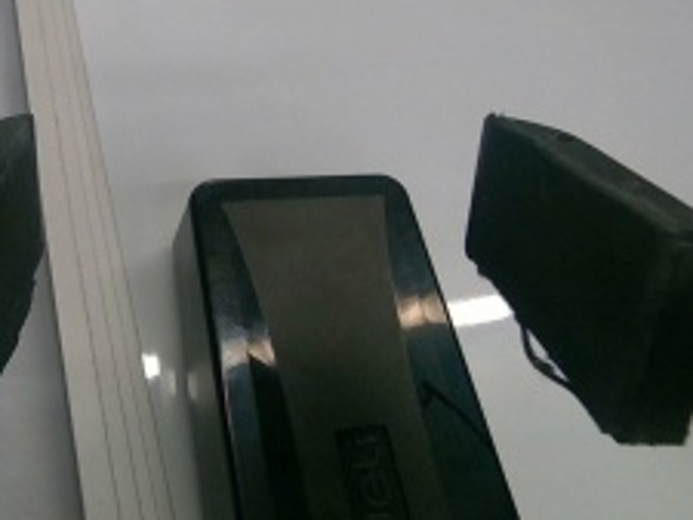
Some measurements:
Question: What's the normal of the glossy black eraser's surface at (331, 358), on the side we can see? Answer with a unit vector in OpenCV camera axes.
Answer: x=0.34, y=-0.42, z=-0.84

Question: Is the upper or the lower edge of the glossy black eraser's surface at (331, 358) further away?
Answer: The upper edge

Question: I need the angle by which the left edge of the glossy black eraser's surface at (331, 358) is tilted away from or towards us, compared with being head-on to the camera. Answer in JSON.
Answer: {"direction": "towards", "degrees": 20}

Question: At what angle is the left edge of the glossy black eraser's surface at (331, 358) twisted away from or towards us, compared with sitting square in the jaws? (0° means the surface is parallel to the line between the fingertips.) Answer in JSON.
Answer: {"direction": "towards", "degrees": 8}

